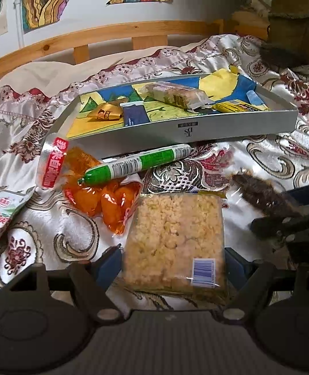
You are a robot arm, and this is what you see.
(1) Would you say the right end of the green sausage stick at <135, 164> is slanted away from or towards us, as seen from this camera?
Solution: Away
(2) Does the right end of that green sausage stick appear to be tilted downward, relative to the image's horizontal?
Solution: No
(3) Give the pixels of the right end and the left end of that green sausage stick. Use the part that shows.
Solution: <192, 147> and <79, 182>
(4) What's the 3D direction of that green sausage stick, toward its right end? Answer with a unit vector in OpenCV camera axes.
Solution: x=0.79, y=-0.31, z=0.53
